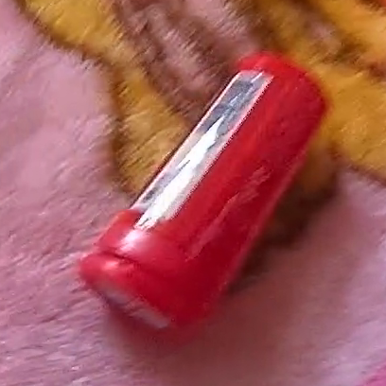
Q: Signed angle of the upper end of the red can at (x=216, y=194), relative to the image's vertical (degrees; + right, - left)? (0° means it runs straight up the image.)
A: 34
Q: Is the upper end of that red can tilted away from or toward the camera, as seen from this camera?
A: away from the camera
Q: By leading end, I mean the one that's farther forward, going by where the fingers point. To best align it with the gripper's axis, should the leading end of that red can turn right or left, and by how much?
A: turn it left by 32 degrees
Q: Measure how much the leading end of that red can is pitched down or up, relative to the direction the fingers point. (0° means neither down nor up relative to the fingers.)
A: up by 22 degrees
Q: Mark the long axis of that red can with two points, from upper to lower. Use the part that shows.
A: (x=298, y=66) and (x=130, y=319)
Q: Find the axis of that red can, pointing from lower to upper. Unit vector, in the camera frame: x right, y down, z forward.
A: (0.51, -0.74, 0.44)
